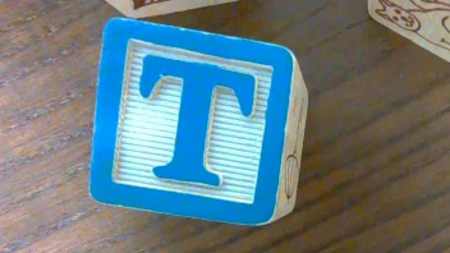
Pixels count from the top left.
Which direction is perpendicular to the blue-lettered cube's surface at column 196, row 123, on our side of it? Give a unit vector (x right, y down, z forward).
[-0.26, -0.14, -0.96]

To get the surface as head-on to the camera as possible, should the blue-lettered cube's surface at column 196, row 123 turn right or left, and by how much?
Turn it right by 19 degrees

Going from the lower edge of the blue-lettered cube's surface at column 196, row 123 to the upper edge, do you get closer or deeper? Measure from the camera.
Deeper

